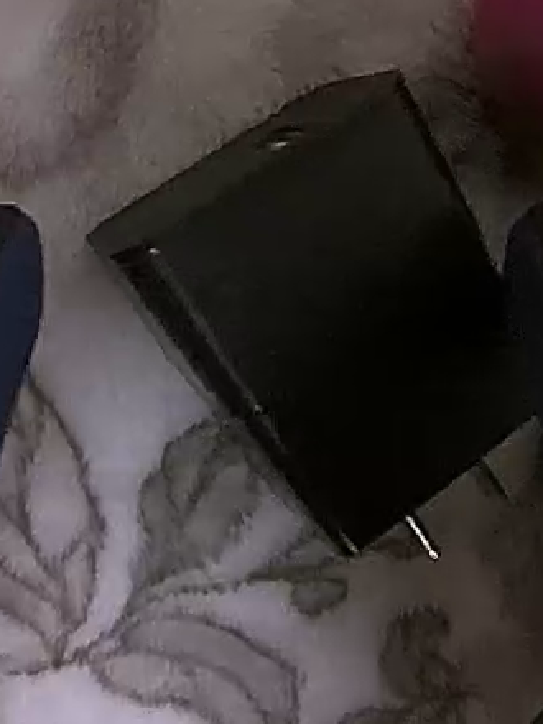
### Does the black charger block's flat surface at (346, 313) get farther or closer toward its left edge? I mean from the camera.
closer

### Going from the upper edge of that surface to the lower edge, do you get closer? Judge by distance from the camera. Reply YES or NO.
NO

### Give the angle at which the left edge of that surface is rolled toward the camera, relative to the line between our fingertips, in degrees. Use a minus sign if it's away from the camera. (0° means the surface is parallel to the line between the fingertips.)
15

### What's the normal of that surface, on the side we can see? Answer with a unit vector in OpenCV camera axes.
(0.28, 0.30, -0.91)

